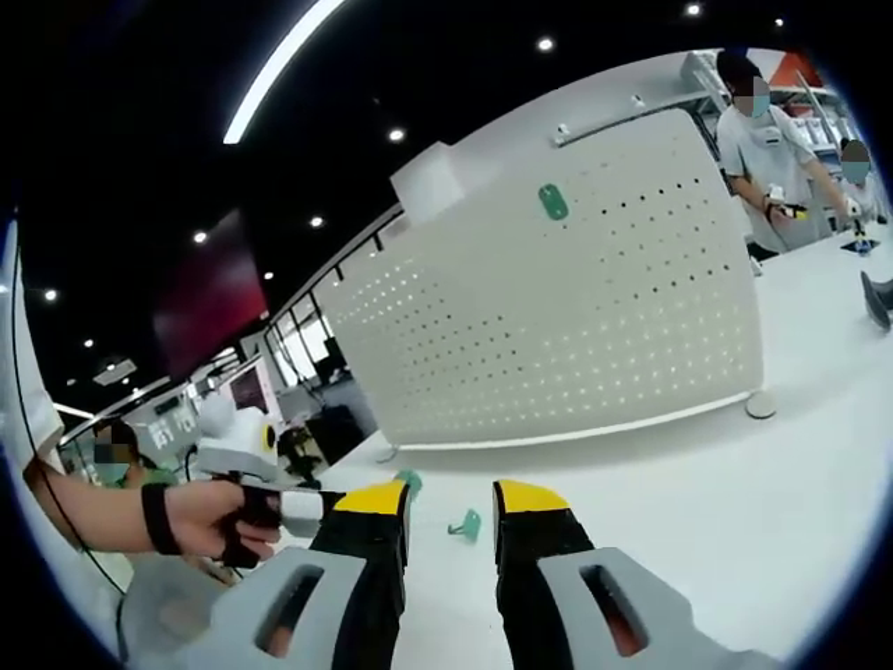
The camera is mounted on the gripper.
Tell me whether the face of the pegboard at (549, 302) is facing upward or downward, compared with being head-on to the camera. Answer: Downward
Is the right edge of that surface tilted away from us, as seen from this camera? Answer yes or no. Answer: No
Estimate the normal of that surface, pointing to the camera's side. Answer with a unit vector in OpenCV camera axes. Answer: x=-0.51, y=0.32, z=-0.80
